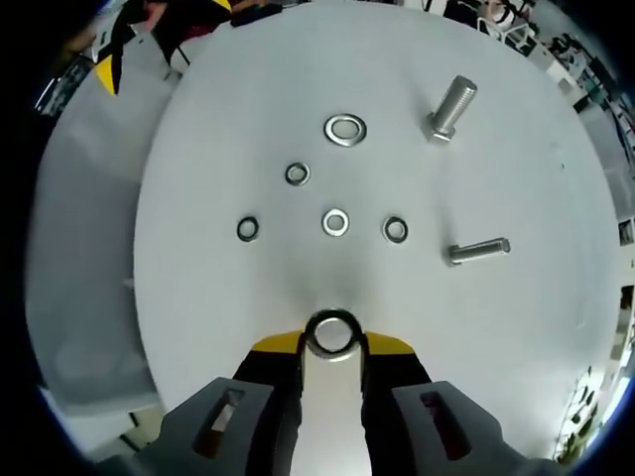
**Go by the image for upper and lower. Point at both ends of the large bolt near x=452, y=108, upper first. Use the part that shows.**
x=468, y=79 and x=435, y=137

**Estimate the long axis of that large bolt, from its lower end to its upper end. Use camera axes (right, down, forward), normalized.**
[-0.07, -0.23, -0.97]

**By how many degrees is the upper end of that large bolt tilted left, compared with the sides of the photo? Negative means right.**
-30

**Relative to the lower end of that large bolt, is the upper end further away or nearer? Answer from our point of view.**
Nearer.

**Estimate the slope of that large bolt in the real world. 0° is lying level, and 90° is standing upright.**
86°.

